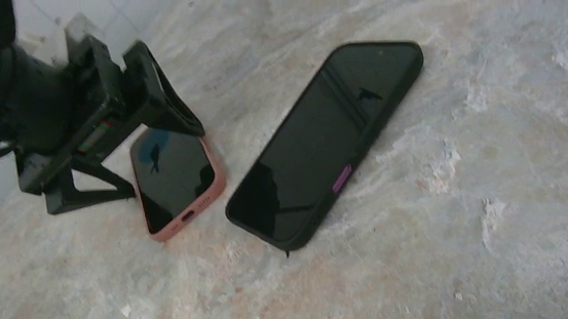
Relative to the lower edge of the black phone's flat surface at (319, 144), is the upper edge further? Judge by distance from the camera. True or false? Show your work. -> Normal (right, down, forward): x=-0.54, y=-0.57, z=-0.62
Result: True.
